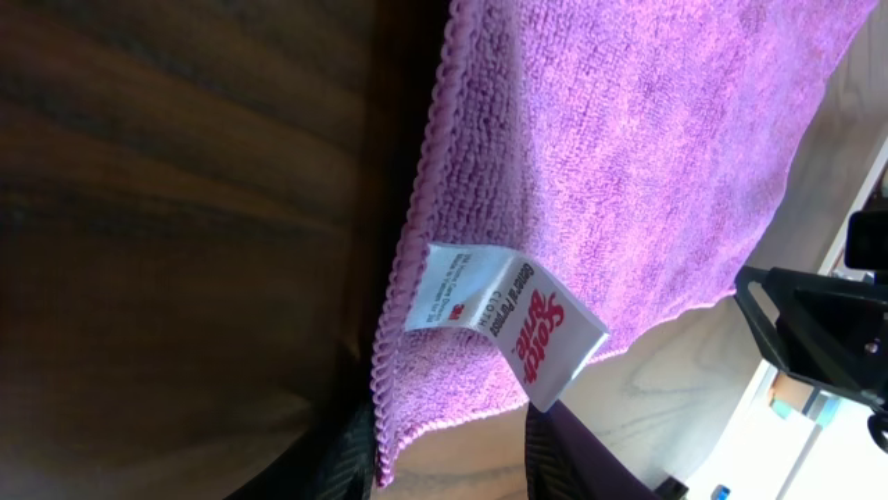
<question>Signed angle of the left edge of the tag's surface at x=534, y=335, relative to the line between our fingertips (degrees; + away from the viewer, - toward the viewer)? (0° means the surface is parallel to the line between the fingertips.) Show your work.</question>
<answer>Normal (right, down, forward): [-0.81, -0.20, -0.55]
Line between the fingertips: [1.00, 0.01, -0.01]
Result: 54</answer>
